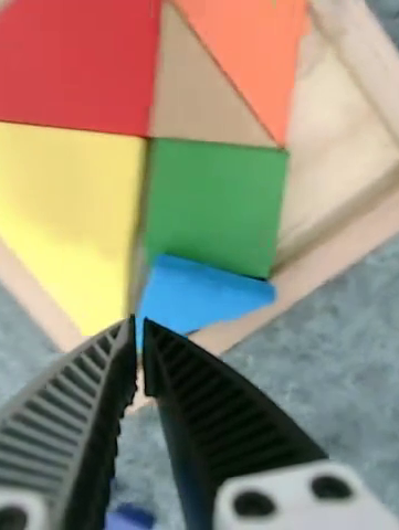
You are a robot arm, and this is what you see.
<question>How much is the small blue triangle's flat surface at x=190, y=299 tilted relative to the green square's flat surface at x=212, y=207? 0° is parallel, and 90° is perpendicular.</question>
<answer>9 deg.</answer>
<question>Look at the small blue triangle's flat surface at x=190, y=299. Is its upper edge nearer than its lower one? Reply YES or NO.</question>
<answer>YES</answer>
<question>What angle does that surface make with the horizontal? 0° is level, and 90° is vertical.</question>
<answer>10 deg.</answer>
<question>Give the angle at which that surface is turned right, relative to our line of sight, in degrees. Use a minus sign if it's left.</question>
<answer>-8</answer>
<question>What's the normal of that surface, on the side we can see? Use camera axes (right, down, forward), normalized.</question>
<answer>[-0.10, 0.40, -0.91]</answer>
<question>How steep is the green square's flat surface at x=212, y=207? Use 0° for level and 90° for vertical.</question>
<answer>2 deg.</answer>
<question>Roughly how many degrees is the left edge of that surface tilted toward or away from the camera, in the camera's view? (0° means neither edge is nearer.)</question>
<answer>4 deg away.</answer>
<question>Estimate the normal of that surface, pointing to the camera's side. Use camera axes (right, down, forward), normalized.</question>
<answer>[-0.09, 0.25, -0.96]</answer>
